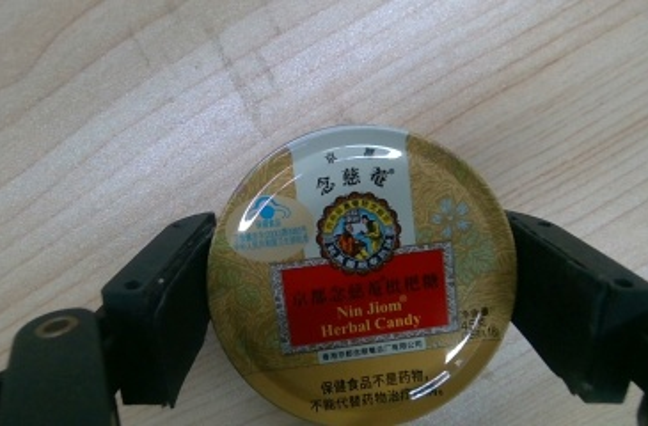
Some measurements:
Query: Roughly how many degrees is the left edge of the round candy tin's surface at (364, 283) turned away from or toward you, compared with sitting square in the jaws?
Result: 2 degrees toward
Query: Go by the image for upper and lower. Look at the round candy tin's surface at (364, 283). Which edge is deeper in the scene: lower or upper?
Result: lower
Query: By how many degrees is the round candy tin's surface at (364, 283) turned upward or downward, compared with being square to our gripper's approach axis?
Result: 11 degrees up
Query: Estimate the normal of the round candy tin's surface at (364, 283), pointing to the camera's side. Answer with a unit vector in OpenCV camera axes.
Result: [0.05, 0.11, -0.99]
